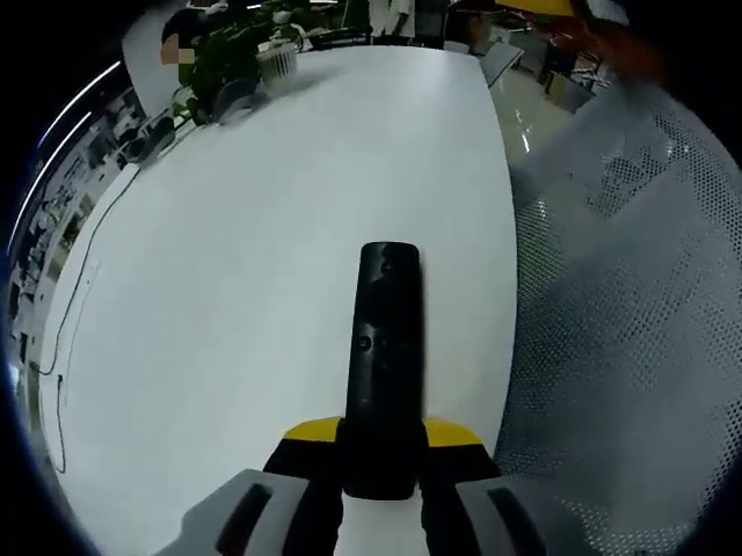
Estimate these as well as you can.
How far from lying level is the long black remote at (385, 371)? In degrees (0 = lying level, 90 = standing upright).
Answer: 0°
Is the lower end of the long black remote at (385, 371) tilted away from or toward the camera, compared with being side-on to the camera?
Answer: toward
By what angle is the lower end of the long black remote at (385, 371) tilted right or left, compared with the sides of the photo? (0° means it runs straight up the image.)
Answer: 2° left
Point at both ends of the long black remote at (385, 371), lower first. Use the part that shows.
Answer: (381, 498) and (388, 242)
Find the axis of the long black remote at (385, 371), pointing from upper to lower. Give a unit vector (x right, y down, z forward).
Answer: x=-0.05, y=0.87, z=-0.49
